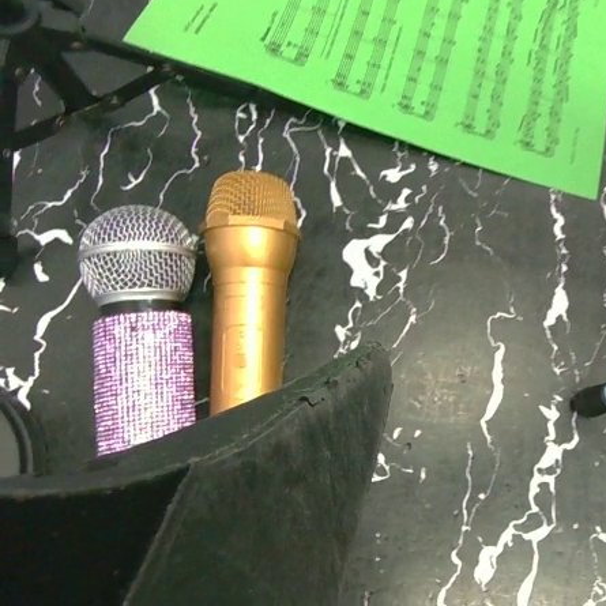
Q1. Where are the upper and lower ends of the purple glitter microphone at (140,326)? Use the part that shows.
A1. (134,206) and (146,447)

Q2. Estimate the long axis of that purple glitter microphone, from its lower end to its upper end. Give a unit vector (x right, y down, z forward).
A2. x=-0.08, y=-0.98, z=0.15

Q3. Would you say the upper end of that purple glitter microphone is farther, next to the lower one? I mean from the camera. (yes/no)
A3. yes

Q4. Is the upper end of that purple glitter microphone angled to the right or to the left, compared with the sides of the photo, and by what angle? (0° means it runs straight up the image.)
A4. 3 deg left

